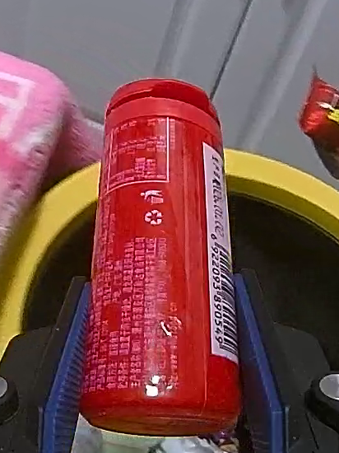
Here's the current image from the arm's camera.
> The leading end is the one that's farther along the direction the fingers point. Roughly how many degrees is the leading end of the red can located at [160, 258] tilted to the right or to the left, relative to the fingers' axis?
2 degrees to the right
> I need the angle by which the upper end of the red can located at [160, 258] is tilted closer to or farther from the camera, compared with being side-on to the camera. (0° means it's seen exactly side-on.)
33 degrees farther from the camera
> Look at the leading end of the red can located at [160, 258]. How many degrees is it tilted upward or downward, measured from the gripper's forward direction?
36 degrees upward
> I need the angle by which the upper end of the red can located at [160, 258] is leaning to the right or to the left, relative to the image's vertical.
1 degree to the right
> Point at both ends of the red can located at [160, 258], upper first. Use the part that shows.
[164, 79] and [156, 435]
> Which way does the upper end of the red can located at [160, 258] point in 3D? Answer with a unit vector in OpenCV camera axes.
x=0.01, y=-0.84, z=0.54
